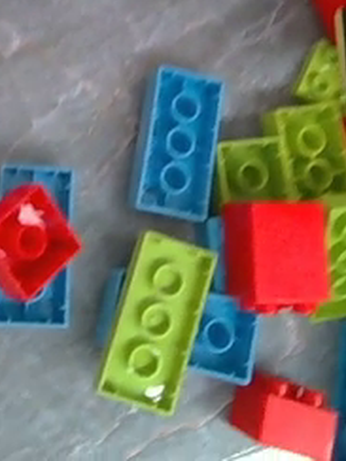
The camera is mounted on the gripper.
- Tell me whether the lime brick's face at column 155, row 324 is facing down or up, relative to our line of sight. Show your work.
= Normal (right, down, forward): x=0.29, y=0.12, z=-0.95
Result: Down
